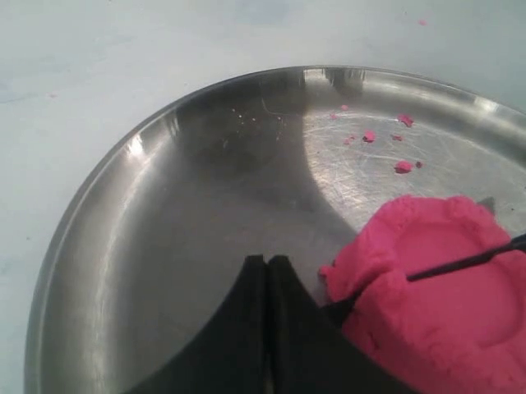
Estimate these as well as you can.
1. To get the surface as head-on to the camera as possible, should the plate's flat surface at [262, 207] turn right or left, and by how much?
turn it left by 10°
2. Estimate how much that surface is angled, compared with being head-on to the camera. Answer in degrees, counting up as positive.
37
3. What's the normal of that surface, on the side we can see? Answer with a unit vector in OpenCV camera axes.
(0.14, -0.62, -0.77)
